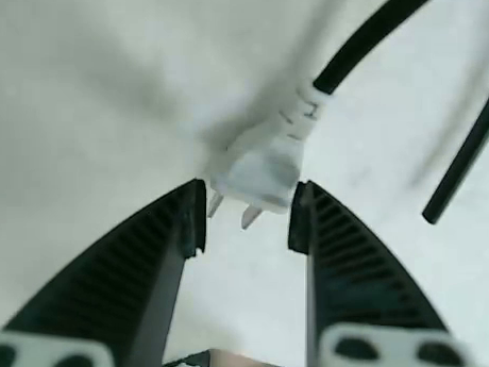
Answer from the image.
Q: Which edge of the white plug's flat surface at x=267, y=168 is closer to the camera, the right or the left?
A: left
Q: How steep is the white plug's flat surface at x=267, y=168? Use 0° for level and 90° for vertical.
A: 16°
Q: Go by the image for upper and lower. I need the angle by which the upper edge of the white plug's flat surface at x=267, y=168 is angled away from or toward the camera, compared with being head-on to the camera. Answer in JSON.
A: {"direction": "toward", "degrees": 32}
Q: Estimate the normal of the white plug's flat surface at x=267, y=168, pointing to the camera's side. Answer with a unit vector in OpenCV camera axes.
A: [0.13, 0.55, -0.82]
